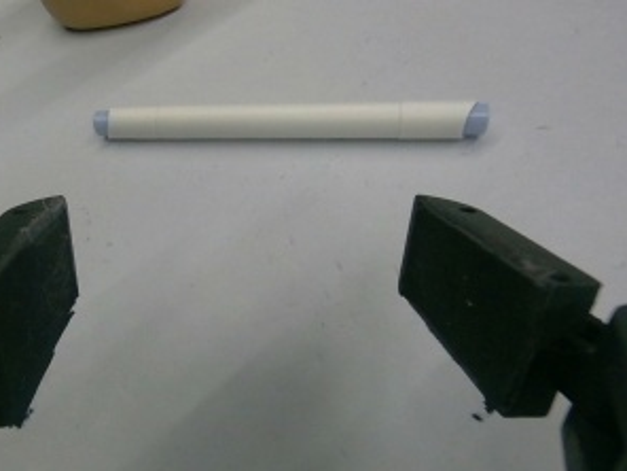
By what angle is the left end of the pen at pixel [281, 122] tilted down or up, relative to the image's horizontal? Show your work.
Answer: Ends: left [94, 123]; right [488, 122]
Result: 0°
